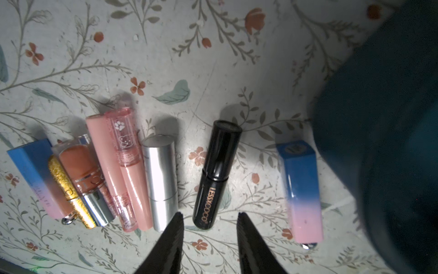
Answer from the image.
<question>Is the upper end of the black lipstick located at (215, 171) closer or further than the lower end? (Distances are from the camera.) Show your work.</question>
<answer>Ends: upper (230, 121); lower (199, 228)
Axis, lower to upper (right, down, forward): x=0.26, y=-0.90, z=-0.34
Result: Closer.</answer>
